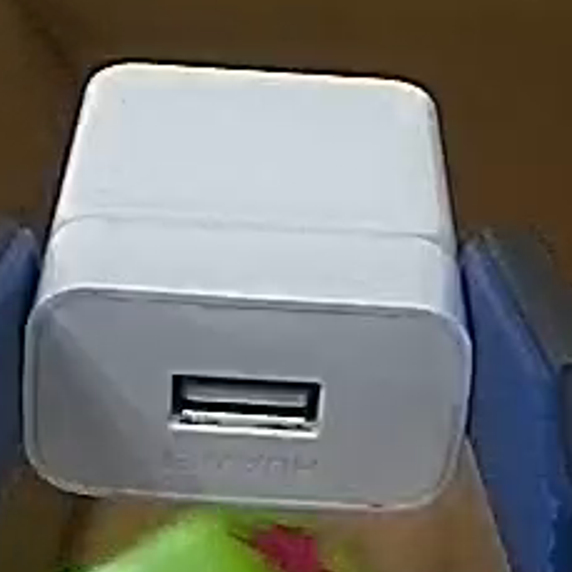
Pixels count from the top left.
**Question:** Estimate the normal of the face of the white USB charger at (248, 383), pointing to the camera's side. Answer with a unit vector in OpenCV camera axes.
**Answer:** x=-0.05, y=0.56, z=-0.82

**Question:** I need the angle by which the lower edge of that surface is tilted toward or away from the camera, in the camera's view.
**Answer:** 37° away

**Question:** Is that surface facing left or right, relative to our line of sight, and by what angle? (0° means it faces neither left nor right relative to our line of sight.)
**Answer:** 5° left

